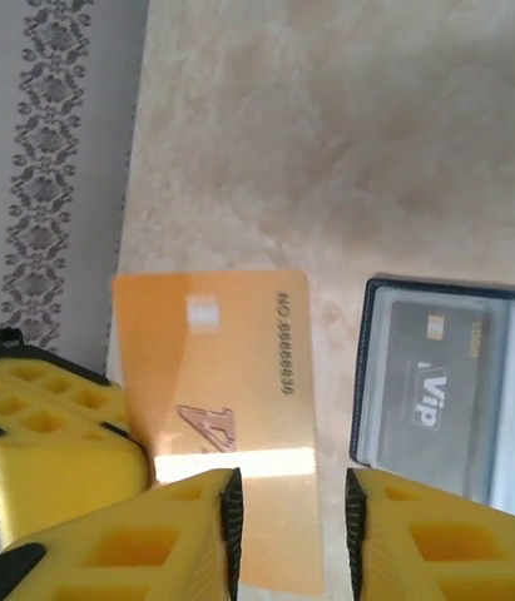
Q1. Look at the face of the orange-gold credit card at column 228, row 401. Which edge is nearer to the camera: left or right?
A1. the right edge

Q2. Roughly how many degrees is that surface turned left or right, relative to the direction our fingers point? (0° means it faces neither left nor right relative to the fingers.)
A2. left by 17°

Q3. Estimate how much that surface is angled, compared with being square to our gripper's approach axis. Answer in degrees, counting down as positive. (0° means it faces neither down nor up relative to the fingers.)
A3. -17

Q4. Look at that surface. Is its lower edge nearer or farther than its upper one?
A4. farther

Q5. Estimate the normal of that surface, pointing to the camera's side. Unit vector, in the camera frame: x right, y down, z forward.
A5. (-0.34, 0.13, -0.93)

